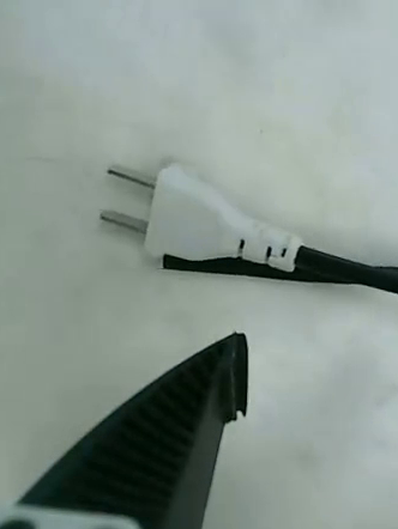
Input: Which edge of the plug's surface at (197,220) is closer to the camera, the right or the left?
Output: right
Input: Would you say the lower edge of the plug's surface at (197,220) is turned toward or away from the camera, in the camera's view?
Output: away
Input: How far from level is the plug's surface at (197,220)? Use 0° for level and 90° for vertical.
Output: 3°
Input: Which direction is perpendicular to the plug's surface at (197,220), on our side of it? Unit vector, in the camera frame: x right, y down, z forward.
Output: x=-0.22, y=0.33, z=-0.92
